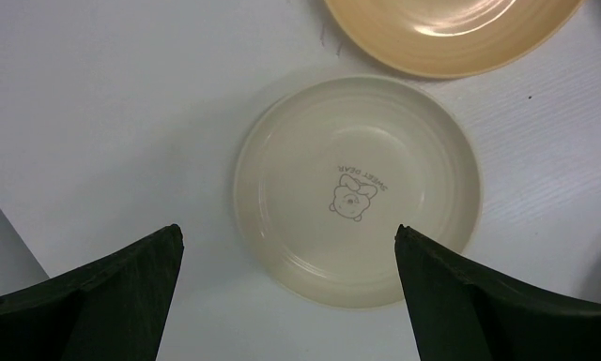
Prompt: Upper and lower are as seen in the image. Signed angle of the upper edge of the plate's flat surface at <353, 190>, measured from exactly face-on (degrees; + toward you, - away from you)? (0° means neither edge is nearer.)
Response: 16

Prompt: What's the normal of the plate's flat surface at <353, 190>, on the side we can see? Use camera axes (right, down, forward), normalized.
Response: x=-0.09, y=0.25, z=-0.96

